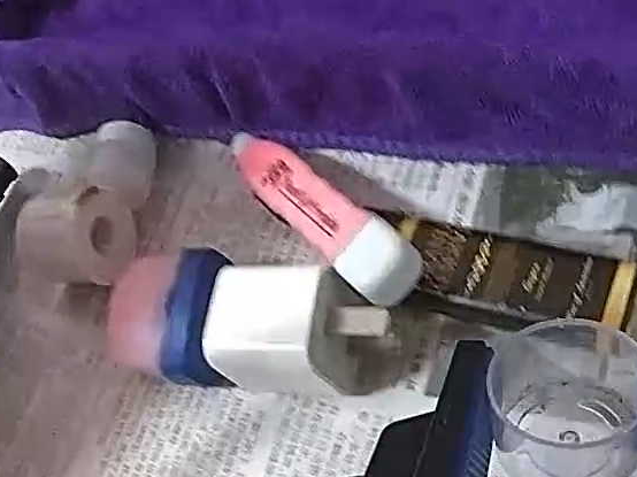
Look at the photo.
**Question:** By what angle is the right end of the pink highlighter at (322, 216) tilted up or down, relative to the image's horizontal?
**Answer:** Down by 40 deg.

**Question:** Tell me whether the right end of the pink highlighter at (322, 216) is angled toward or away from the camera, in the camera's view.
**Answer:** Toward the camera.

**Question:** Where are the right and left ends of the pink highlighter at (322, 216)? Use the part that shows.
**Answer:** (413, 289) and (234, 140)

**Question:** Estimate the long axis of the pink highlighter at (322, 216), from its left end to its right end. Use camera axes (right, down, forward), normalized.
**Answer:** (0.50, 0.43, -0.75)

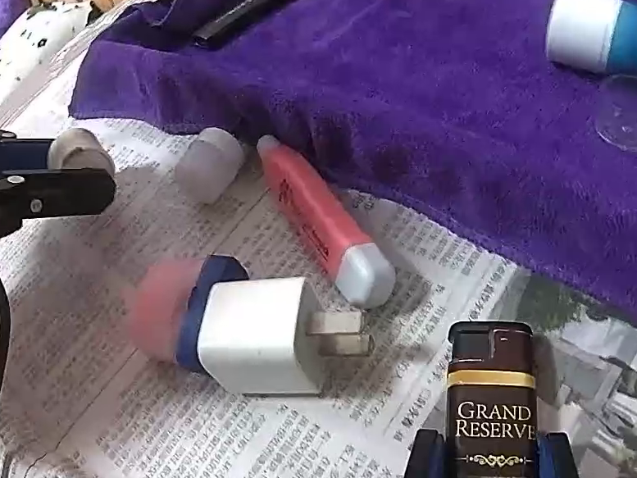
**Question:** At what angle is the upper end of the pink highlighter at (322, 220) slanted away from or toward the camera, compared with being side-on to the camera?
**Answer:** Away from the camera by 44 deg.

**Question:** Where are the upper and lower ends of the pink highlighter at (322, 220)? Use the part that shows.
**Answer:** (263, 137) and (383, 303)

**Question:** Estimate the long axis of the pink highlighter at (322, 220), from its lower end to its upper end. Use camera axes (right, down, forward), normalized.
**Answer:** (-0.44, -0.62, 0.65)

